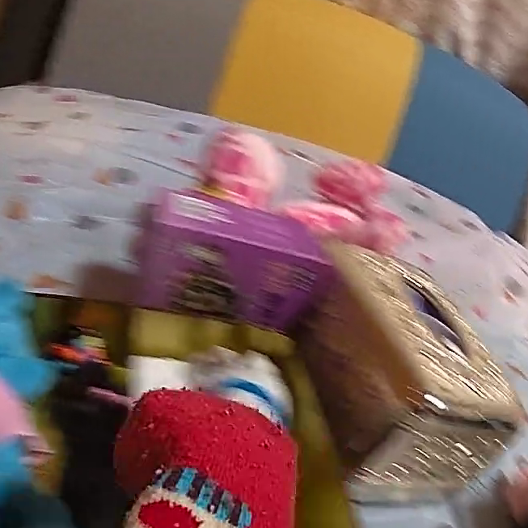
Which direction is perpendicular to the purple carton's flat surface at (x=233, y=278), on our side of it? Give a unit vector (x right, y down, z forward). x=0.21, y=0.45, z=-0.87
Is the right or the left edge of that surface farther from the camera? right
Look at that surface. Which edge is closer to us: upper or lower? upper
